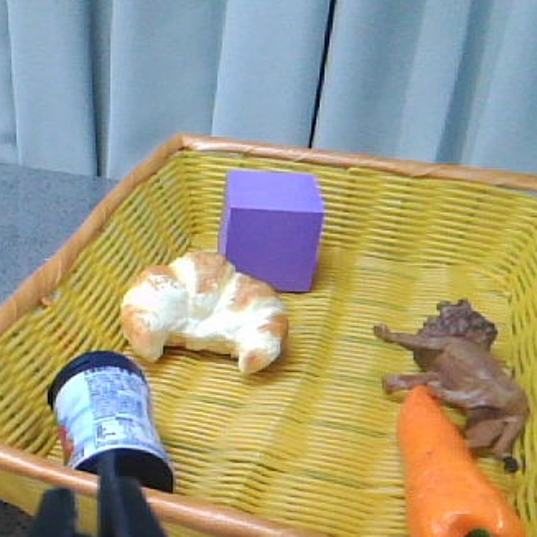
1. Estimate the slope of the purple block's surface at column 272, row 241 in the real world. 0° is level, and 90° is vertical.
85 deg
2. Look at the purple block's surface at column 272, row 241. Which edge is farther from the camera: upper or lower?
lower
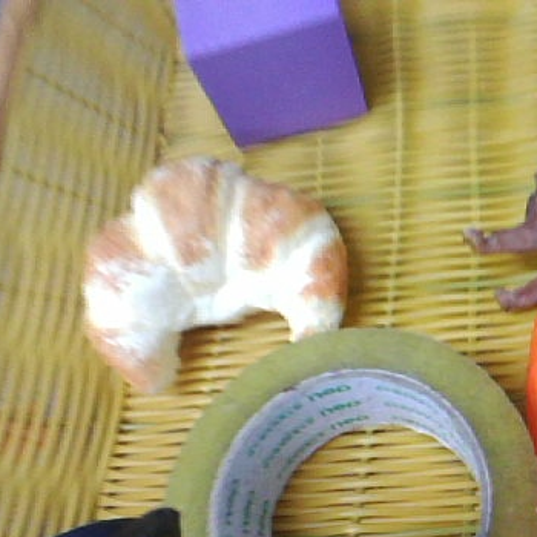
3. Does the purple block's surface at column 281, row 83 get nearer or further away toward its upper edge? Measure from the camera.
nearer
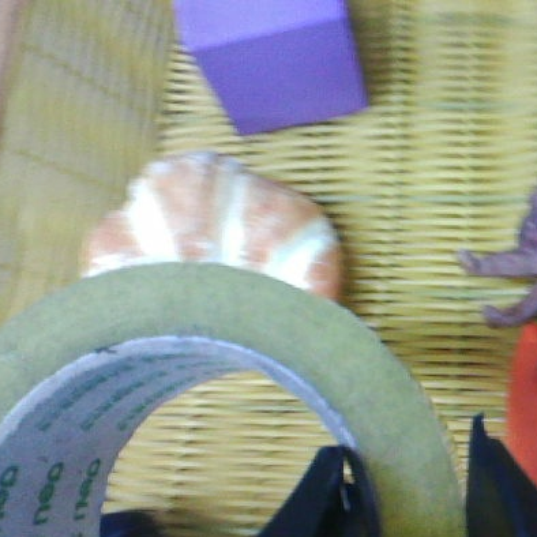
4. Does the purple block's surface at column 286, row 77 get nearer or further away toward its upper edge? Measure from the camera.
nearer
